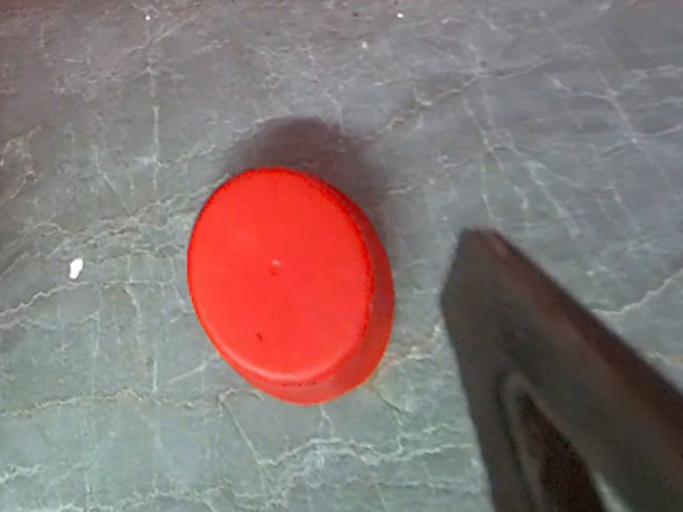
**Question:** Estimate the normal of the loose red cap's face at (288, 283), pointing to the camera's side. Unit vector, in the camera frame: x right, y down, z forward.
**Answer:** x=-0.08, y=-0.09, z=-0.99

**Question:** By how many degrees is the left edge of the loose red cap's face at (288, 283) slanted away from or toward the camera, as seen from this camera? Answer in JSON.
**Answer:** {"direction": "away", "degrees": 8}

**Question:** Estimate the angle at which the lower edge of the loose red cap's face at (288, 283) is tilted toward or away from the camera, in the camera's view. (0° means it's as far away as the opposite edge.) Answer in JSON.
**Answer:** {"direction": "toward", "degrees": 4}

